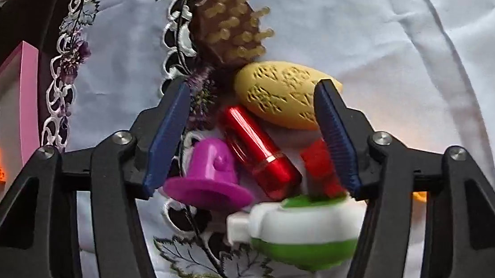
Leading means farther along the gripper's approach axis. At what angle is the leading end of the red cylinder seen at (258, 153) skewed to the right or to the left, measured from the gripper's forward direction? left by 35°
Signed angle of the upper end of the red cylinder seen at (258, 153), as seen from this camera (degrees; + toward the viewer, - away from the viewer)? -16
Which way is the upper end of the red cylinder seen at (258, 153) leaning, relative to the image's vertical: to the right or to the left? left
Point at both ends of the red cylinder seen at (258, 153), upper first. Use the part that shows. (227, 107) and (290, 197)
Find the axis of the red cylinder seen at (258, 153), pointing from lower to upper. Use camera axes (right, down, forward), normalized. x=-0.52, y=-0.79, z=0.33
